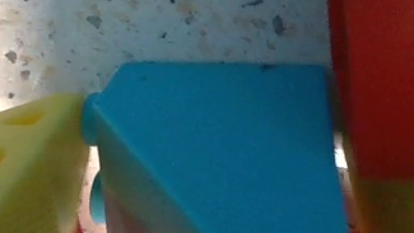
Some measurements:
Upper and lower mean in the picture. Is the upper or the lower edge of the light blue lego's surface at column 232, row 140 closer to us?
lower
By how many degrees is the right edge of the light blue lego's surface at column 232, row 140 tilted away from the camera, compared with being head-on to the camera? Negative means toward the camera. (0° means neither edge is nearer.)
-4
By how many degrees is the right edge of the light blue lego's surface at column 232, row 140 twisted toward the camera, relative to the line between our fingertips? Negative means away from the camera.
3
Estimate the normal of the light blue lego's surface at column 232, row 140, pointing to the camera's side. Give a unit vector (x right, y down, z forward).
x=-0.07, y=-0.80, z=-0.60
